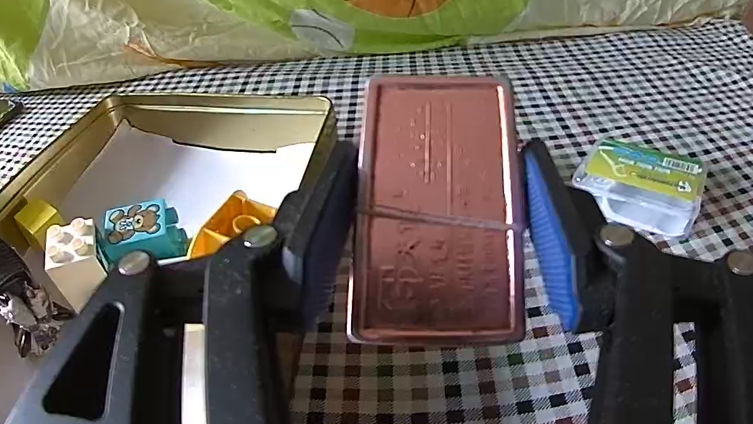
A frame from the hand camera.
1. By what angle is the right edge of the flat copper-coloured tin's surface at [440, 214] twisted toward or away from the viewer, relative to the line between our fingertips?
Toward by 1 degree.
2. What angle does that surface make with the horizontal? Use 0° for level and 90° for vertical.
31 degrees.
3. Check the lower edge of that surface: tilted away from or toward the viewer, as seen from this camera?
Toward.
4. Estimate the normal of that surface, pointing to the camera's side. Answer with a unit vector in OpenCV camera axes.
(-0.13, -0.27, -0.95)
